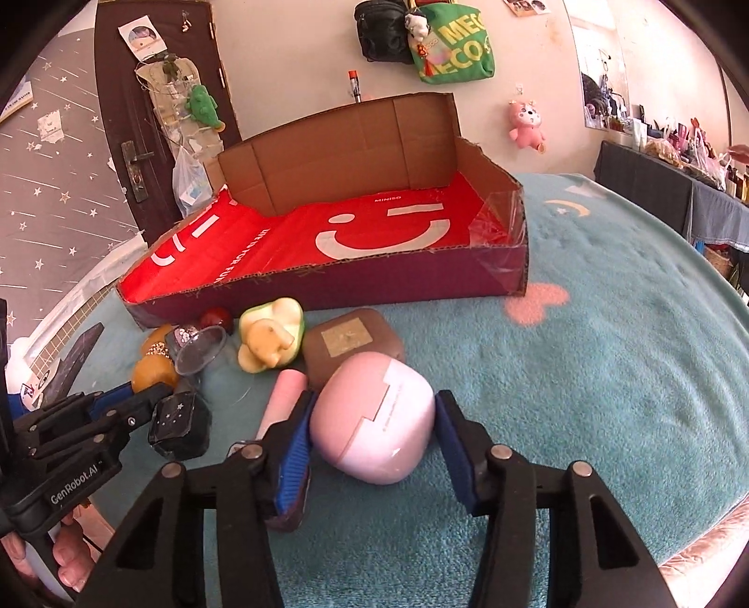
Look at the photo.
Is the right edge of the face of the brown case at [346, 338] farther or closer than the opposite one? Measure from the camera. Closer.
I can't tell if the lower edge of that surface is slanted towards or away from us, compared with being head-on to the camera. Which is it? Towards us.
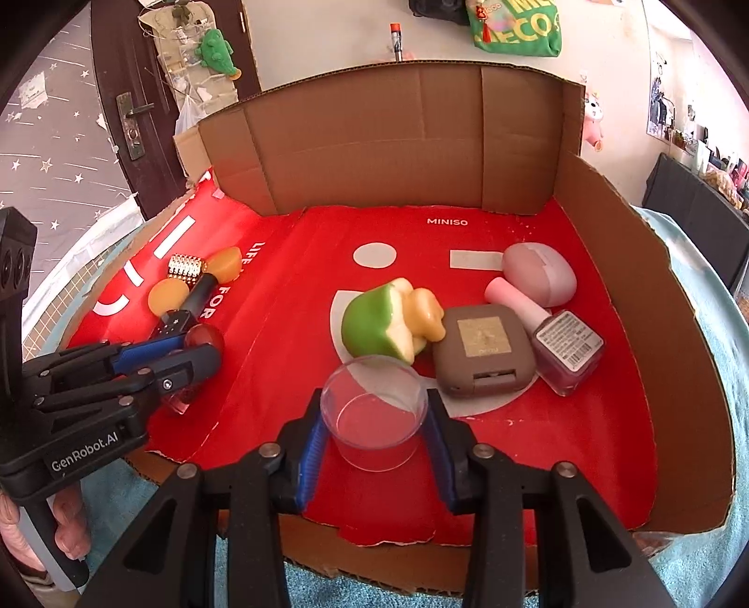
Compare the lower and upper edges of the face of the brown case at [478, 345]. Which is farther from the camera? The upper edge.
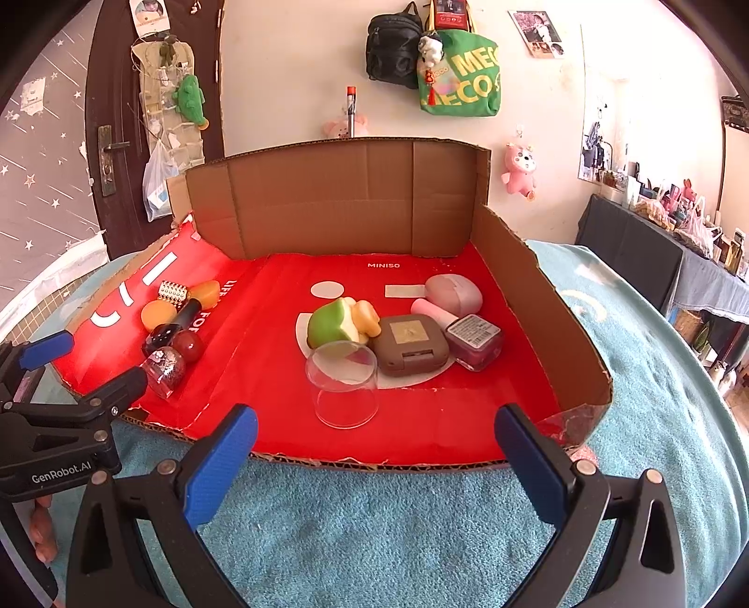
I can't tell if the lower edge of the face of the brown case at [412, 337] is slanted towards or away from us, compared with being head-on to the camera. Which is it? Towards us.
